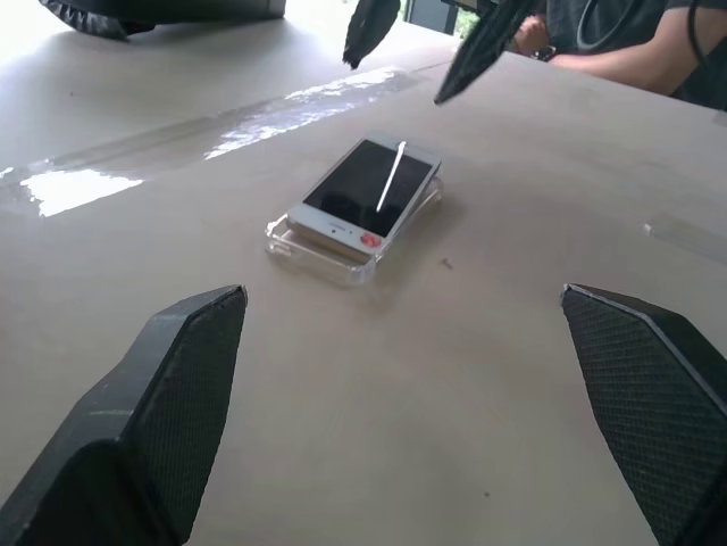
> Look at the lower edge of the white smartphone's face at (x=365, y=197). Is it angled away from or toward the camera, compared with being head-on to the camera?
toward the camera
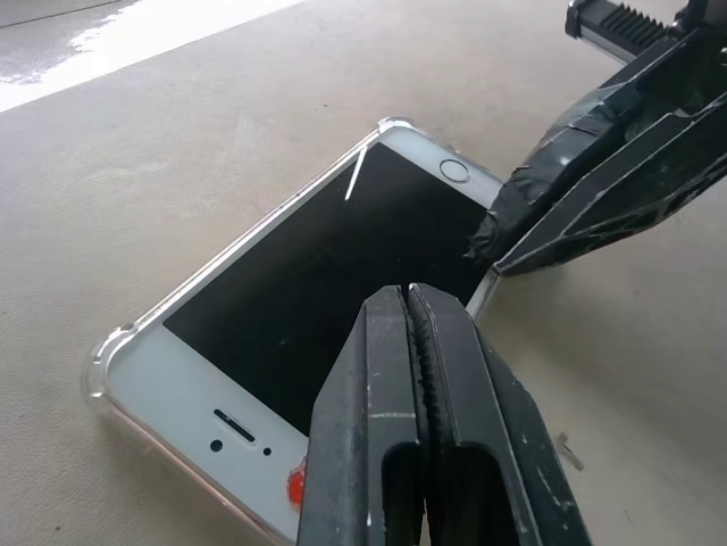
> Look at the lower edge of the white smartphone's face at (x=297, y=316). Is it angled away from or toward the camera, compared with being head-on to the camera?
toward the camera
